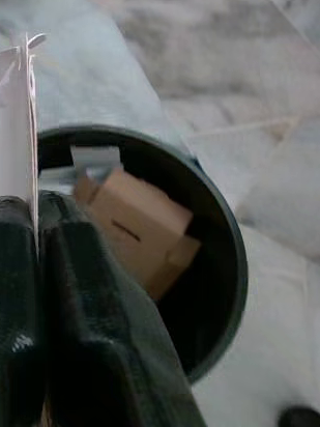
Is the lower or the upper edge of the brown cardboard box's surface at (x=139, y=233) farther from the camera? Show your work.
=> Normal (right, down, forward): (-0.17, 0.32, -0.93)
Result: lower
